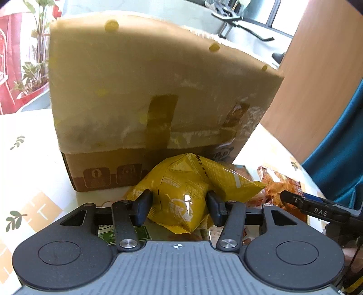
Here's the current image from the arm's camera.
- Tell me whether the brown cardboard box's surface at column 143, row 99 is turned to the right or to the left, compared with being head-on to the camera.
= Right
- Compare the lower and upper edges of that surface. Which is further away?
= Lower
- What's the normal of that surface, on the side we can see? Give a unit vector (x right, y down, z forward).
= (0.37, 0.69, -0.61)
